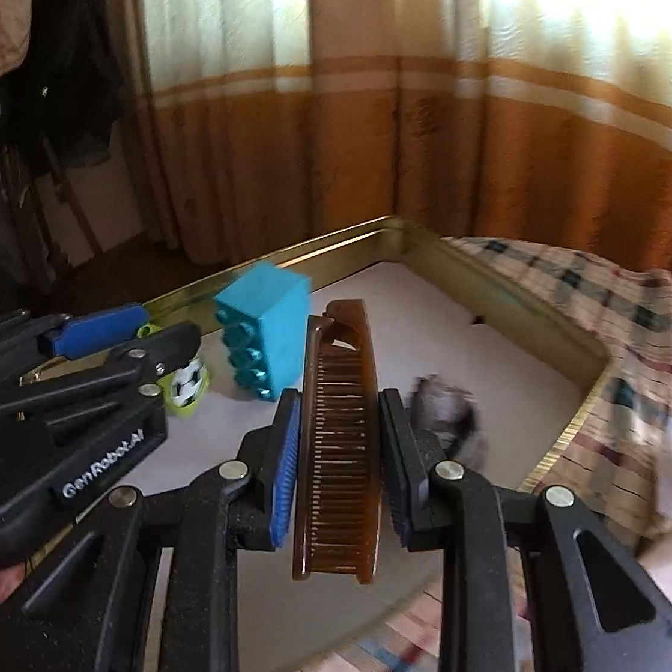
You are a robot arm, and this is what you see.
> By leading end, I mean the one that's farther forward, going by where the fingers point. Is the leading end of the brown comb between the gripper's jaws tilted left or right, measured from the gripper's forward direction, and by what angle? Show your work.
Ends: upper x=339, y=299; lower x=340, y=583
Axis, lower to upper (right, down, forward): [0.01, -0.77, 0.64]
Fingers: [0.00, -0.33, 0.94]
Result: 0 degrees
